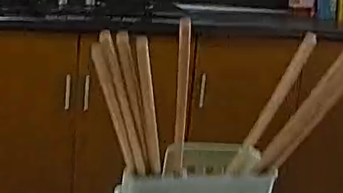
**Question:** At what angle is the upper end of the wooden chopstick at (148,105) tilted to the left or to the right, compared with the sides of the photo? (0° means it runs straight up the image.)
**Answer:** 6° left

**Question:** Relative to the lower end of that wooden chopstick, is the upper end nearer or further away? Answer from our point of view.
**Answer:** nearer

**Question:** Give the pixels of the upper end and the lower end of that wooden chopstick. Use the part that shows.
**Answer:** (140,36) and (155,173)

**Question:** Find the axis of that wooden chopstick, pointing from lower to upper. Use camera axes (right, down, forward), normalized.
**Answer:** (-0.06, -0.79, -0.61)

